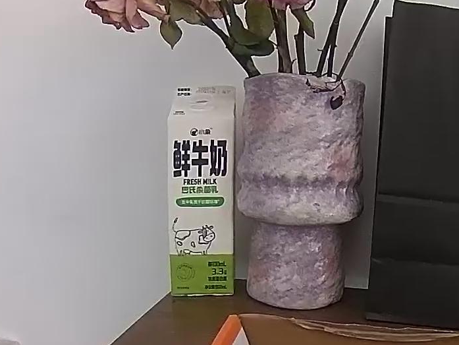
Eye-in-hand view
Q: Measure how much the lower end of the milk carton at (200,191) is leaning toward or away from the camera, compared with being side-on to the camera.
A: away from the camera by 7°
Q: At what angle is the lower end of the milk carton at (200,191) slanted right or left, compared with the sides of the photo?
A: right by 1°
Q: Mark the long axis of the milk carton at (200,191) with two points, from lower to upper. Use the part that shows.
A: (204,295) and (201,86)
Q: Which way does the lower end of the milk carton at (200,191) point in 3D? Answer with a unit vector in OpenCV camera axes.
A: (0.01, 1.00, 0.08)
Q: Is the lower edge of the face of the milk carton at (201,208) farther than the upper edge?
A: yes
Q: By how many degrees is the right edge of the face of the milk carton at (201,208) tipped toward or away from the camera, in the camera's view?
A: toward the camera by 7°
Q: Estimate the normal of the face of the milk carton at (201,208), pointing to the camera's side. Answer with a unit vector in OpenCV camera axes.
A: (-0.06, 0.08, -0.99)
